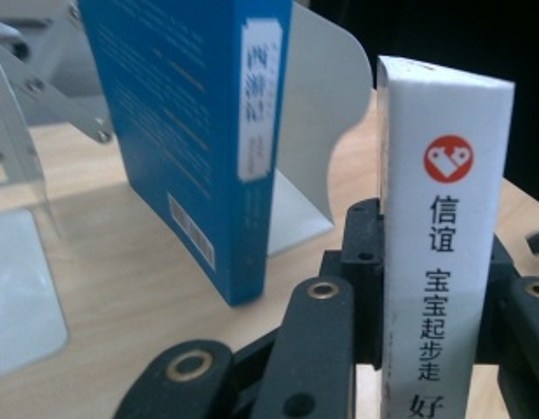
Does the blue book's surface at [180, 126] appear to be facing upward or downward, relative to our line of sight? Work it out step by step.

Normal (right, down, forward): (-0.80, 0.38, -0.47)
Result: downward

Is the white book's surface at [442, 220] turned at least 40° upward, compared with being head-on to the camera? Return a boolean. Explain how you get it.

Normal (right, down, forward): (-0.26, 0.36, -0.90)
Result: false

